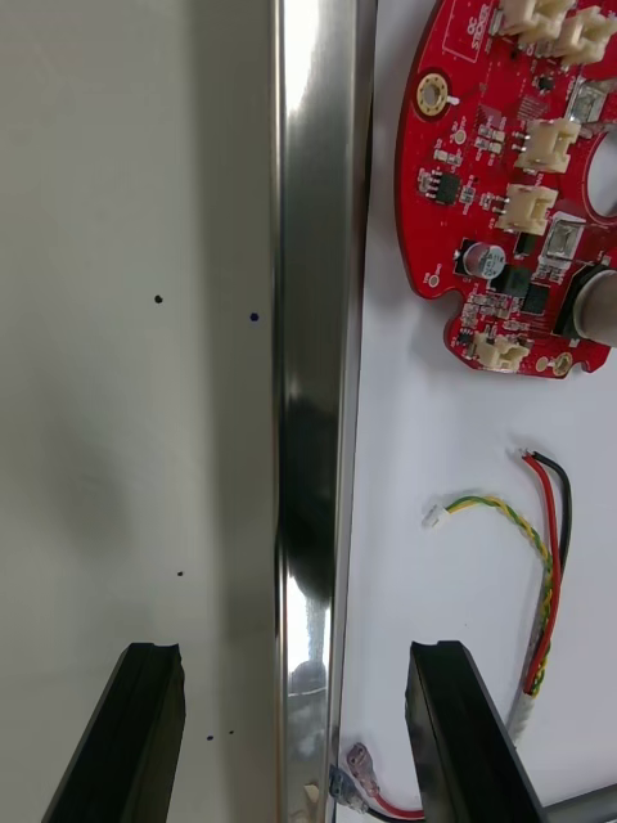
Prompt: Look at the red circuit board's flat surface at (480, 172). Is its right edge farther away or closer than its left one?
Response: farther away

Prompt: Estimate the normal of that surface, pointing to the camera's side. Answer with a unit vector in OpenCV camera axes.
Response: (0.37, 0.40, -0.84)

